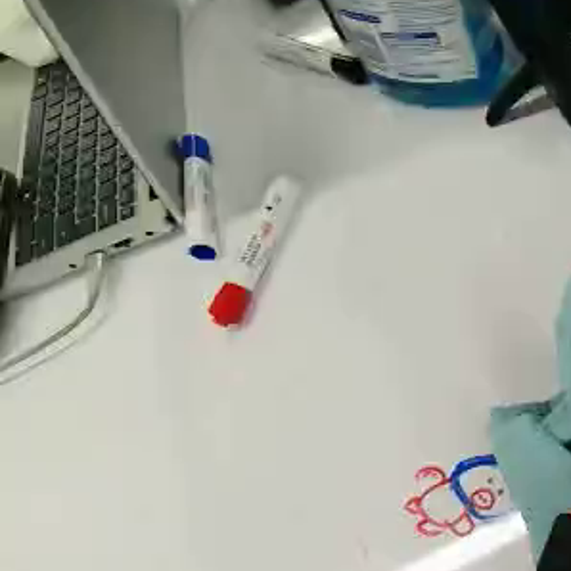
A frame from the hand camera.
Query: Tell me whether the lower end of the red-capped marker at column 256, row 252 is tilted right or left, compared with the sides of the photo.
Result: Left.
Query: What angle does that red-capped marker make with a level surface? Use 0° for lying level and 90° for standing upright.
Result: 0°.
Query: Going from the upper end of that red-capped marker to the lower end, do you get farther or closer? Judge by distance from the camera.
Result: Closer.
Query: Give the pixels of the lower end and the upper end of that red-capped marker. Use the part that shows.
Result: column 220, row 325 and column 292, row 180
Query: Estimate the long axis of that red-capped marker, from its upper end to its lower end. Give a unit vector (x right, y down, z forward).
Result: [-0.38, 0.86, -0.34]
